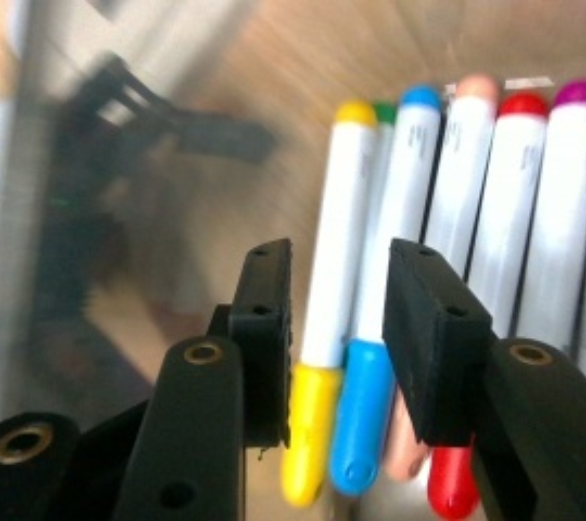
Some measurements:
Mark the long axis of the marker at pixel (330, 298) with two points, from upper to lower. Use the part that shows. (361, 102) and (297, 505)
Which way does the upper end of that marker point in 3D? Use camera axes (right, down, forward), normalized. (0.16, -0.99, 0.04)
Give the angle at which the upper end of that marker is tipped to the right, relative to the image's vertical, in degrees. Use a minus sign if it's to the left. 9
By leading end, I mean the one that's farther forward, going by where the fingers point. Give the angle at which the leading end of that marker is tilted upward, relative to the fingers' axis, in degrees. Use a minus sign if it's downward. 70
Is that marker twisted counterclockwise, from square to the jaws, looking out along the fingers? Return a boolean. False
